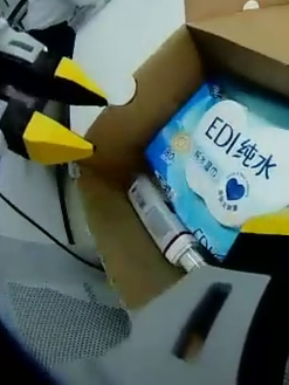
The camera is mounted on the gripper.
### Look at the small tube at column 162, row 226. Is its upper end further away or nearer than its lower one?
further away

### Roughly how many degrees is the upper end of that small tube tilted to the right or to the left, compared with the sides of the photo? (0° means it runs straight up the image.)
to the left by 35 degrees

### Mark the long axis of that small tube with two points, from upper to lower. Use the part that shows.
column 133, row 179 and column 197, row 269

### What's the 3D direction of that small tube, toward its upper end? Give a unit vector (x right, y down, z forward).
[-0.39, -0.63, 0.67]

